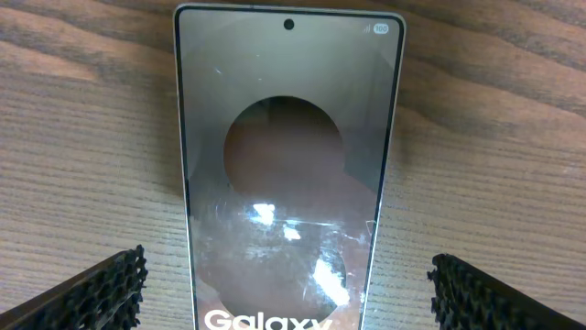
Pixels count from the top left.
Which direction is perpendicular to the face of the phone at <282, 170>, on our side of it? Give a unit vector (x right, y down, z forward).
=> (0.01, 0.30, -0.95)
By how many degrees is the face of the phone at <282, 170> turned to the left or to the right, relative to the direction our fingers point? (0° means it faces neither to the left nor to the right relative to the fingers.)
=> 1 degree right
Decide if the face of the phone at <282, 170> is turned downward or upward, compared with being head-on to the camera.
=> Down
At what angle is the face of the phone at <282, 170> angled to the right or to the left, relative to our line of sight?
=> 2 degrees left
